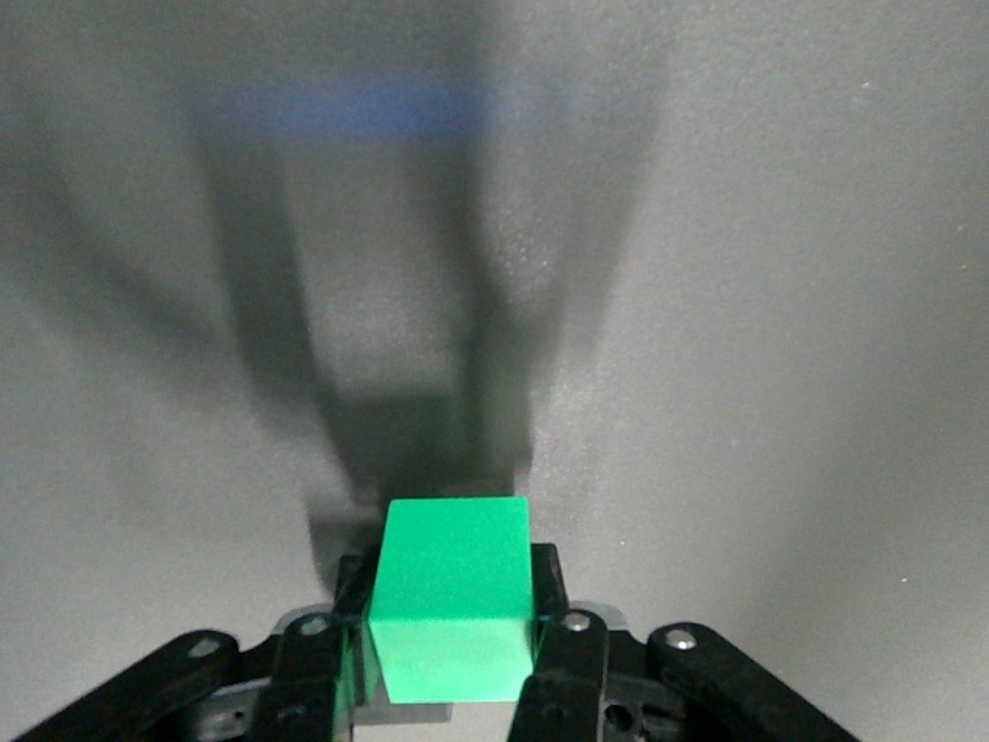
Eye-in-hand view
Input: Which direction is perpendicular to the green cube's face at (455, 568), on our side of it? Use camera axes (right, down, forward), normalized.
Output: (0.00, -0.82, -0.57)
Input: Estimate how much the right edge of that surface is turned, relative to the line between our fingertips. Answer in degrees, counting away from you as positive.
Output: 1
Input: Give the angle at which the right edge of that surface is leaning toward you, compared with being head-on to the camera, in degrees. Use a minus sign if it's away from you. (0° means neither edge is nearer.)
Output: 3
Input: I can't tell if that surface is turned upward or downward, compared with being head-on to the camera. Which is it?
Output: Up.
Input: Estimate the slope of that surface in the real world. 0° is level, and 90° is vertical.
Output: 89°.
